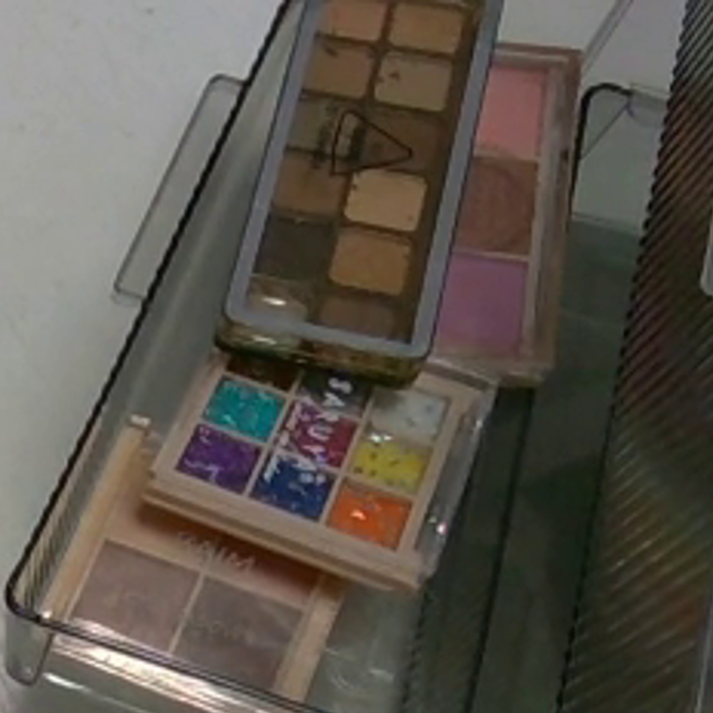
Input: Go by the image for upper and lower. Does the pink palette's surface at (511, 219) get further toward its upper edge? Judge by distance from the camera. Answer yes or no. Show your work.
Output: Normal (right, down, forward): [0.31, -0.53, -0.79]
Result: yes
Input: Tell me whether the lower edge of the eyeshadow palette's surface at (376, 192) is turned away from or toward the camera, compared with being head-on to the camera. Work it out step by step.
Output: Normal (right, down, forward): [0.28, -0.55, -0.79]
Result: toward
